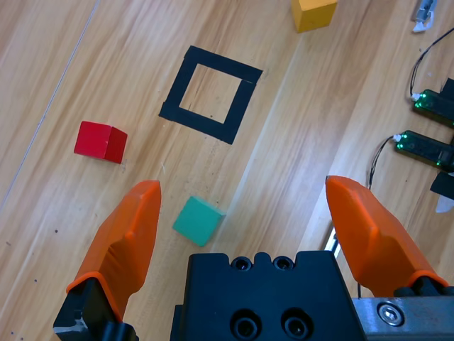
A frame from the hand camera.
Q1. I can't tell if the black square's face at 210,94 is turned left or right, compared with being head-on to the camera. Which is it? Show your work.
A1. Normal (right, down, forward): [-0.12, -0.12, -0.99]
Result: left

